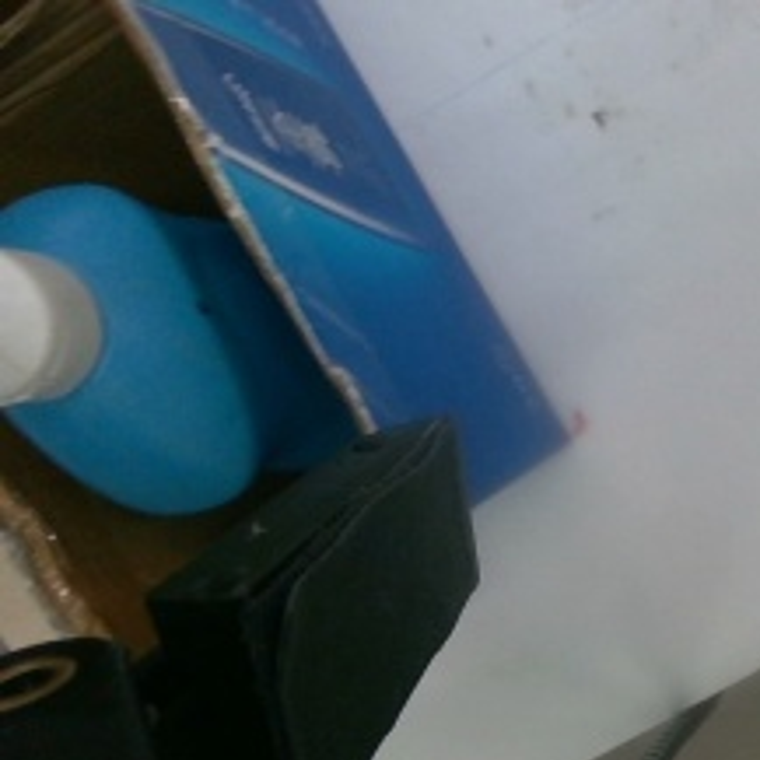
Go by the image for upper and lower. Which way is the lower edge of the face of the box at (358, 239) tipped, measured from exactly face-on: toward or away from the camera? toward
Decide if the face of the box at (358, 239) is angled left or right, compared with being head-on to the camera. right
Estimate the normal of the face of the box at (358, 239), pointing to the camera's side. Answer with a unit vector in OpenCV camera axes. (0.80, -0.46, -0.38)
